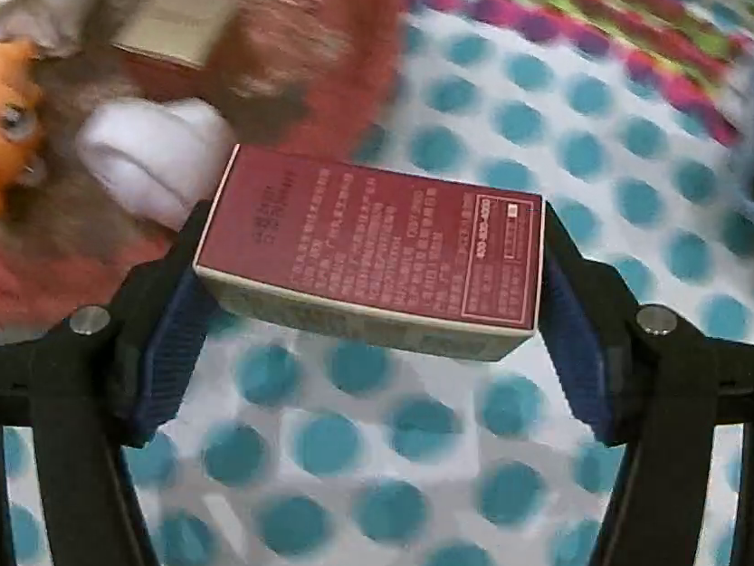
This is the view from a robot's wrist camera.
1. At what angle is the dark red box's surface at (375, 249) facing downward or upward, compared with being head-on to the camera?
upward by 18 degrees
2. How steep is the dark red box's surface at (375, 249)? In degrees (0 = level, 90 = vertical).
6 degrees
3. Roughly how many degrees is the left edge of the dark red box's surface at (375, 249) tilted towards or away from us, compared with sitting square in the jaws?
0 degrees
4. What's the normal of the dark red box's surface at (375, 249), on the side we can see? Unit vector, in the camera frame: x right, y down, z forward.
x=0.02, y=-0.26, z=-0.97
